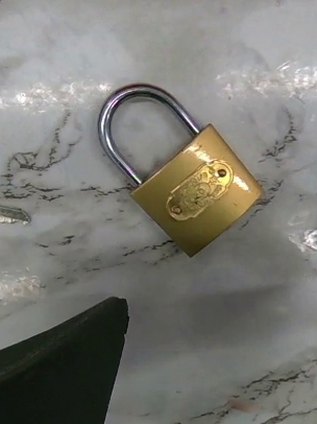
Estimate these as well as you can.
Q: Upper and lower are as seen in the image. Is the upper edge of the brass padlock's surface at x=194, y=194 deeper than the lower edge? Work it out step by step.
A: Normal (right, down, forward): (0.03, 0.19, -0.98)
Result: nope
